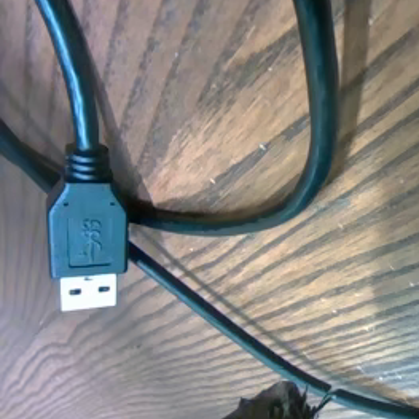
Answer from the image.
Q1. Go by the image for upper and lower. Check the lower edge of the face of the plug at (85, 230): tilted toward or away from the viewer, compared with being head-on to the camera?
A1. away

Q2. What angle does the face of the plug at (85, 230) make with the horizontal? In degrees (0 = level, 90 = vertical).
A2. 56°

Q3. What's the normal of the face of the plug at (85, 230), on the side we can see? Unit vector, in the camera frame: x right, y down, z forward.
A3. x=0.12, y=0.43, z=-0.90

